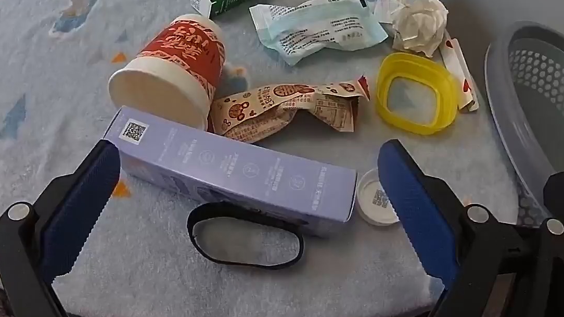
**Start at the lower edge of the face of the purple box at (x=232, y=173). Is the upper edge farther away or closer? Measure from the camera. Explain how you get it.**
Normal (right, down, forward): (0.04, -0.41, -0.91)
Result: Farther away

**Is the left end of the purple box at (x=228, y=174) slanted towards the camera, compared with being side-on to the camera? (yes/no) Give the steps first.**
Ends: left (x=105, y=133); right (x=354, y=203)
Axis, right to left (right, down, forward): (-0.97, -0.23, 0.09)
Result: No

